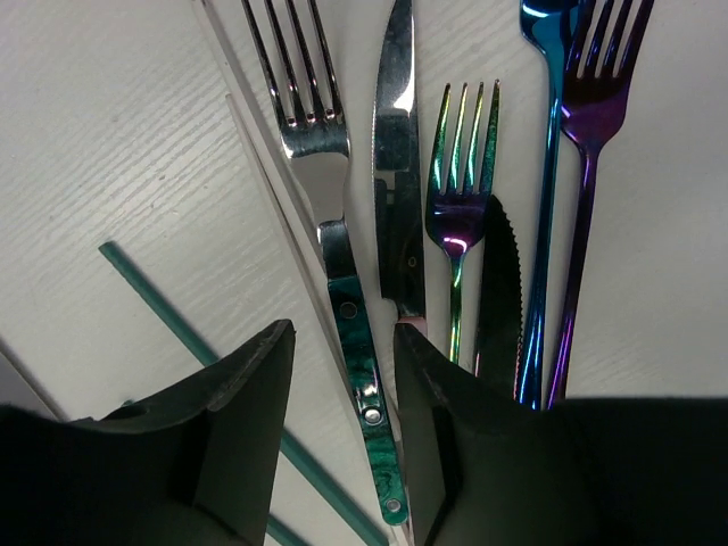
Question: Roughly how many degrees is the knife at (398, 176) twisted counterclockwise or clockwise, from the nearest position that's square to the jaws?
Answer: 4° counterclockwise

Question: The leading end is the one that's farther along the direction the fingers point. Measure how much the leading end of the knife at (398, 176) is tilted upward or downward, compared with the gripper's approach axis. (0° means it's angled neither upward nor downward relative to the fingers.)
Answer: 56° upward

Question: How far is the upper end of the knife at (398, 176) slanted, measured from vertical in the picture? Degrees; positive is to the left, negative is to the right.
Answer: 2

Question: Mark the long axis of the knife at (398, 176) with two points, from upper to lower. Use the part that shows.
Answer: (392, 0) and (403, 328)

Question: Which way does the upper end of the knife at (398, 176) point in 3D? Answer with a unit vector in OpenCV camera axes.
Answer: (-0.06, -0.96, -0.26)

